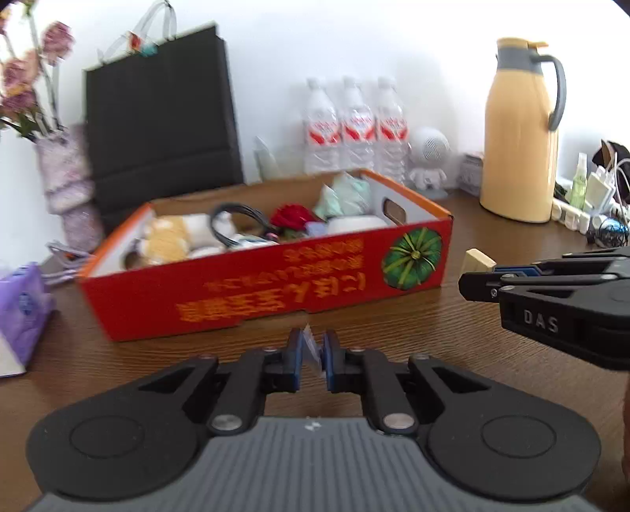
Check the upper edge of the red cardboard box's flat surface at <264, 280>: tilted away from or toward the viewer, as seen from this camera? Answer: toward the viewer
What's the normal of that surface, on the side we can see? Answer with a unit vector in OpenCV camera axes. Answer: (0.20, 0.50, -0.84)
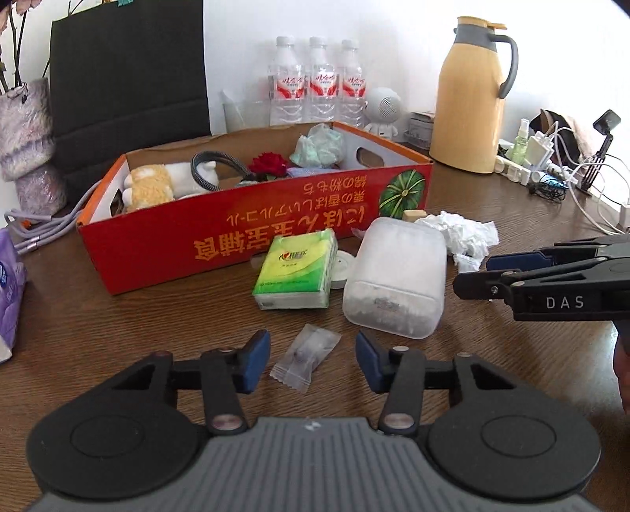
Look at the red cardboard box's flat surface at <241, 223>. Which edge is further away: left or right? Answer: the right edge
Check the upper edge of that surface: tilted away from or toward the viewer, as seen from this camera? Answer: toward the viewer
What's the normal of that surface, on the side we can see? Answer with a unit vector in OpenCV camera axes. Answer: (0.41, 0.58, -0.70)
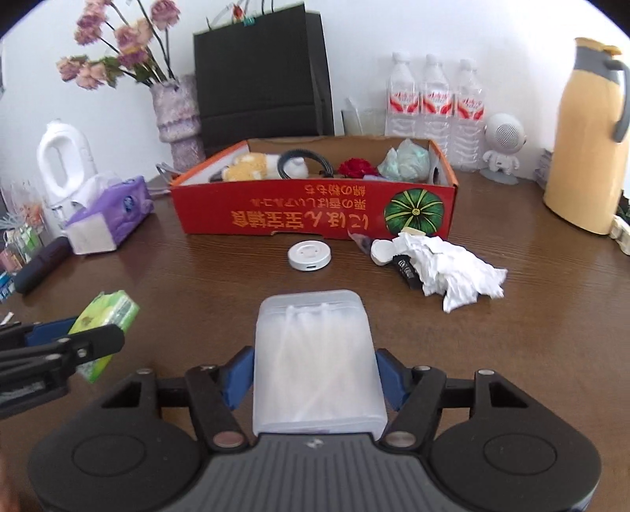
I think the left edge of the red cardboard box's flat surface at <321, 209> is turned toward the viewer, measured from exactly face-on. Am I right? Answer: no
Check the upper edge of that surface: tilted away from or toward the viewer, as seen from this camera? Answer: toward the viewer
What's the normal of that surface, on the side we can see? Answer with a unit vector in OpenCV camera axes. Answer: (-0.24, 0.60, -0.76)
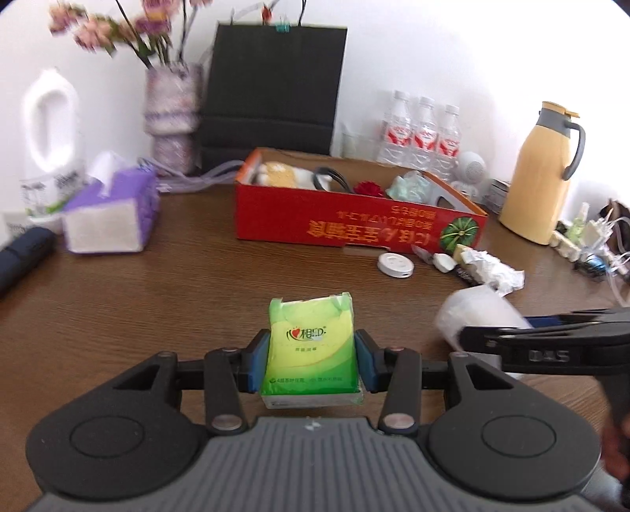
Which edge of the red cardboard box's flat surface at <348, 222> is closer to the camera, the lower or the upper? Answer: the upper edge
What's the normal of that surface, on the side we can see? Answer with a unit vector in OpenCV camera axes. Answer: (0.06, 0.55, -0.83)
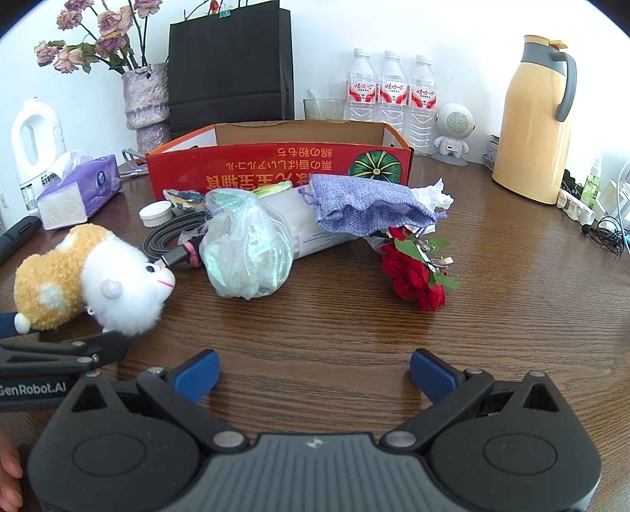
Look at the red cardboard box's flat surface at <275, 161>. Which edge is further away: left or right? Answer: the left edge
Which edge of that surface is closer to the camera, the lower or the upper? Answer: the upper edge
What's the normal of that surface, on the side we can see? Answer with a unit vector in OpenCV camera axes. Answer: (-0.09, 0.59, -0.80)
